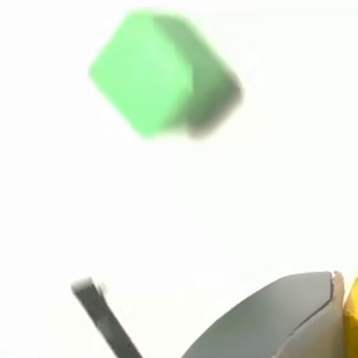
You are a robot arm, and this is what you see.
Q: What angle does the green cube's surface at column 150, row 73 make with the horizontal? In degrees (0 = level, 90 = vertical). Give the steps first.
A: Normal (right, down, forward): (-0.45, 0.22, -0.87)
Up: (-0.49, 0.23, -0.84)
Result: 3°
